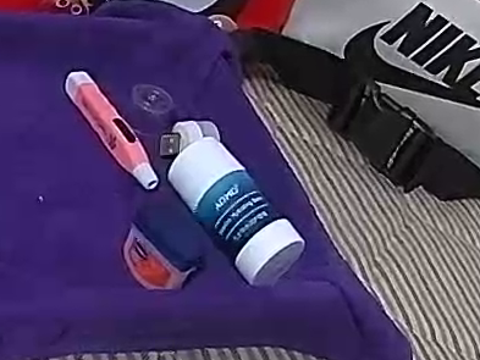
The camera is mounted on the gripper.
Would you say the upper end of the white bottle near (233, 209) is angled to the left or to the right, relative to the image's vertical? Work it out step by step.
Ends: upper (182, 144); lower (282, 276)
Result: To the left

